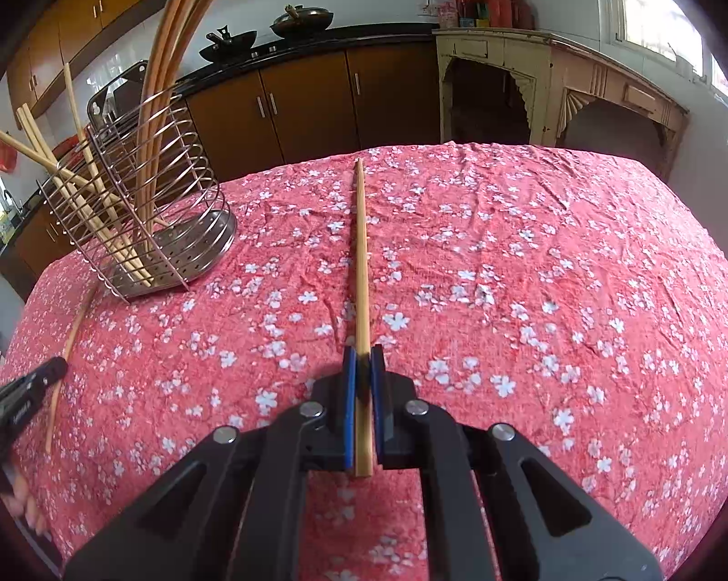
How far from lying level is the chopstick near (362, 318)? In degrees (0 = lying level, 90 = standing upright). 1°.
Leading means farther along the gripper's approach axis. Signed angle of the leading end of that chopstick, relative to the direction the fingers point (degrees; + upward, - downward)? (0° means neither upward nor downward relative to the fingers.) 35
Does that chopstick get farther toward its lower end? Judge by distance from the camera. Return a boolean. False
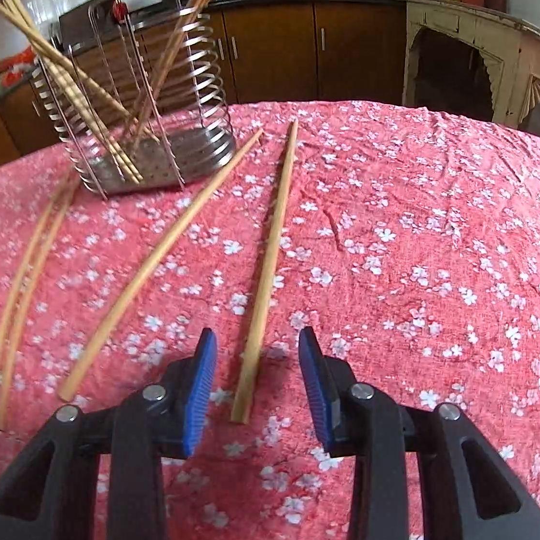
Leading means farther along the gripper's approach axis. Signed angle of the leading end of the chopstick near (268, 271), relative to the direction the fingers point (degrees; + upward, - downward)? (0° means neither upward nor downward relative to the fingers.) 39
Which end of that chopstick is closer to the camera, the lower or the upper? Lower.
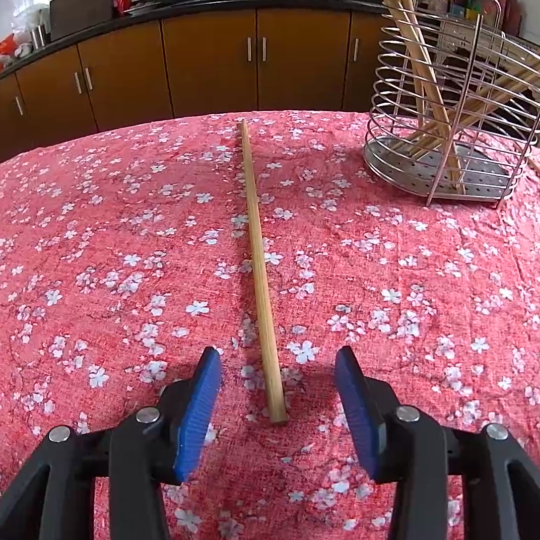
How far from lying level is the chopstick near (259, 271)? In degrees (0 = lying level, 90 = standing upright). 0°.
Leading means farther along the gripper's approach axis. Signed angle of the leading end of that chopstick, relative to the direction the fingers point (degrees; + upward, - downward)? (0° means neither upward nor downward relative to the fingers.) 36
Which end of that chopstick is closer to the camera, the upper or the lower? Lower.
